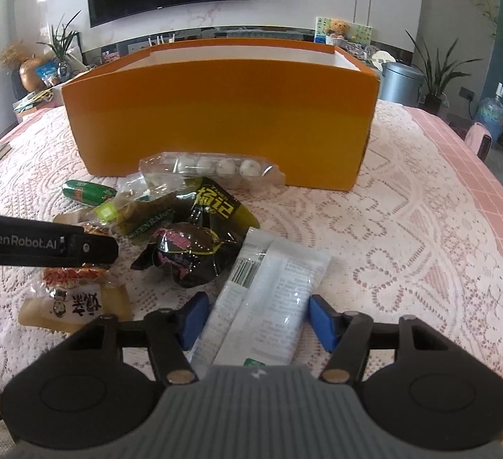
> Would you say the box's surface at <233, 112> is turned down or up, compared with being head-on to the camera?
down
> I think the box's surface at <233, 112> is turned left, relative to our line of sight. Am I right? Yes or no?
yes
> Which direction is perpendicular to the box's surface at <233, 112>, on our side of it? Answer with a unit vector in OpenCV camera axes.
x=-0.13, y=0.72, z=-0.69
